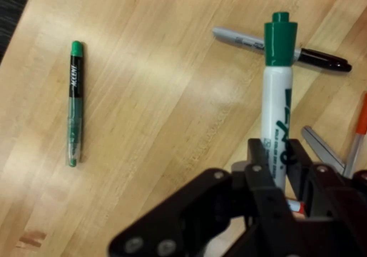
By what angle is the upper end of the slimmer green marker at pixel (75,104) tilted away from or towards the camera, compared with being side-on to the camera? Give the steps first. Ends: upper (77,41); lower (73,166)
Axis, lower to upper (right, down, forward): x=0.10, y=-0.98, z=-0.19
Result: 8 degrees towards
